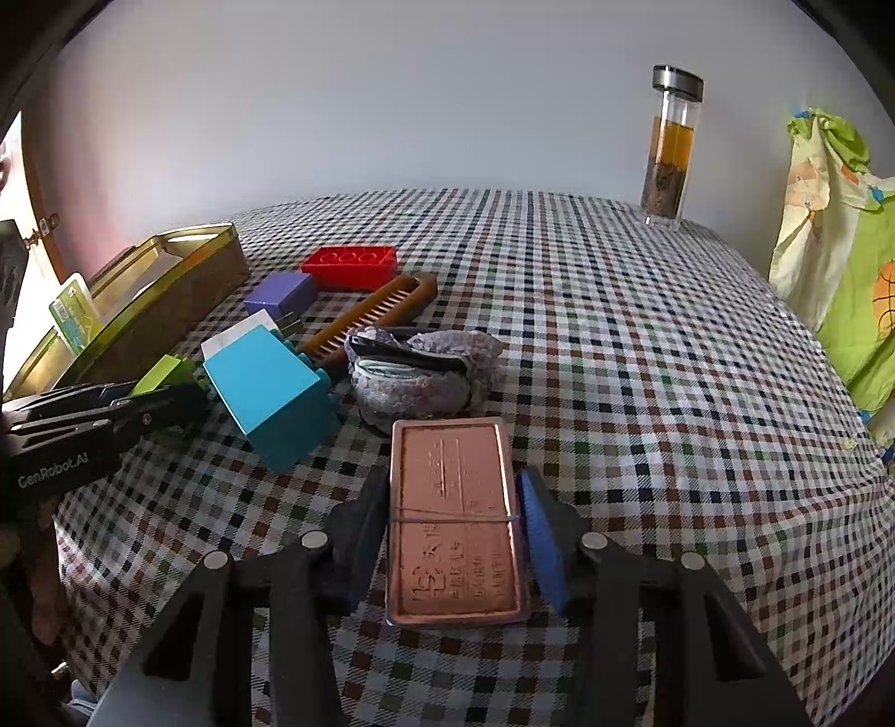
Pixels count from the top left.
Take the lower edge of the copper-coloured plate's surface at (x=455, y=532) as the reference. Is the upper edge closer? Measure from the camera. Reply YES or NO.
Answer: NO
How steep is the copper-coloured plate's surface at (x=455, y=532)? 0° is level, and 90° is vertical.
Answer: 2°
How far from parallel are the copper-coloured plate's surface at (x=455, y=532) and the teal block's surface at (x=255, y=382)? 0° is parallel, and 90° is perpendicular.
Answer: 2°
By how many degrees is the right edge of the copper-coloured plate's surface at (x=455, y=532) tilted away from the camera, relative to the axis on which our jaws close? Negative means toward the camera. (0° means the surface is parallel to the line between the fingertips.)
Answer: -1
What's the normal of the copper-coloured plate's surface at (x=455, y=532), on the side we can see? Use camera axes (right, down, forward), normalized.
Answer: (-0.02, -0.70, -0.71)
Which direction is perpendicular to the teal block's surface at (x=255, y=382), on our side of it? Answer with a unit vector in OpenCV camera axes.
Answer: (-0.03, -0.72, -0.69)
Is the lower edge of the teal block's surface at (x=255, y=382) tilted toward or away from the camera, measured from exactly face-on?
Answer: toward the camera
